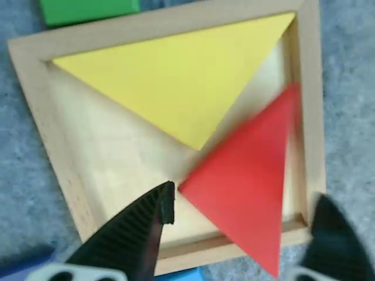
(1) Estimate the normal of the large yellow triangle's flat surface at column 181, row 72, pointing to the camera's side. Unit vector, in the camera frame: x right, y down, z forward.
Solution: x=0.08, y=0.28, z=-0.96
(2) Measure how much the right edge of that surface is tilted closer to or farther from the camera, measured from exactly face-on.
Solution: 3 degrees farther from the camera
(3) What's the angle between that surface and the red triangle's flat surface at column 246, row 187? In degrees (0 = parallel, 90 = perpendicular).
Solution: 2 degrees
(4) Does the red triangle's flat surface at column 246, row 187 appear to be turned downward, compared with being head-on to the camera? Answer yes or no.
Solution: yes
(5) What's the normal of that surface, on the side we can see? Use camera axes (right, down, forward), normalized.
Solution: x=0.05, y=0.28, z=-0.96
